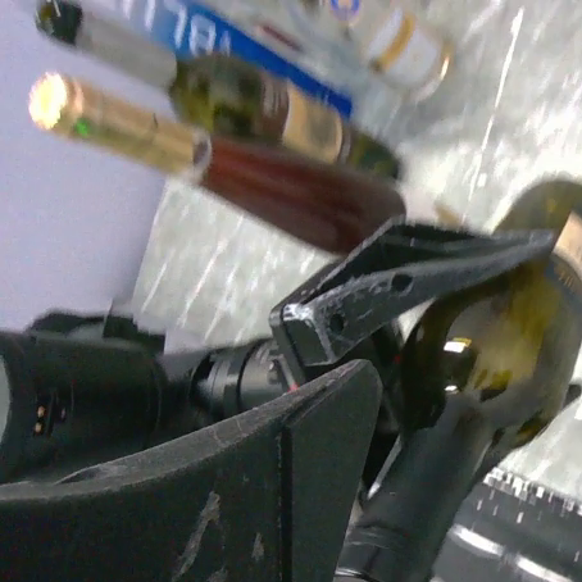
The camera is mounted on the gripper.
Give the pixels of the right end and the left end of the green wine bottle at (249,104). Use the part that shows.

(402,168) and (36,15)

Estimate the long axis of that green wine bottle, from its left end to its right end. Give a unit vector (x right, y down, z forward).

x=0.84, y=0.13, z=0.52

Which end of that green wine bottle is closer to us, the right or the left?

The left end

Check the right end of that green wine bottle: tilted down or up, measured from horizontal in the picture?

Down

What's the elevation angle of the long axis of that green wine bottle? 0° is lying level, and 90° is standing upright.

81°

